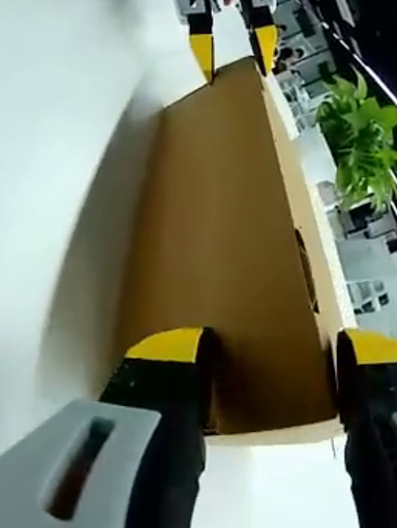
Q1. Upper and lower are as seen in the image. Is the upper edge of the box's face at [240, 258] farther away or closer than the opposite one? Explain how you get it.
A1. Normal (right, down, forward): (-0.62, -0.46, -0.64)
Result: farther away

